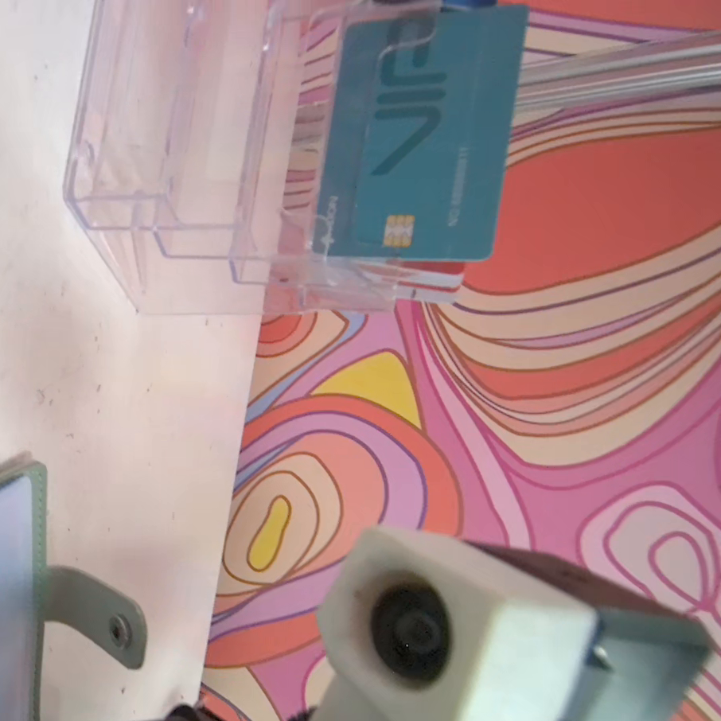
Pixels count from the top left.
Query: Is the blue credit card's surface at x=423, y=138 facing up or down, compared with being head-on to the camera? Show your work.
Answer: Normal (right, down, forward): (0.32, -0.24, -0.92)
Result: Up.
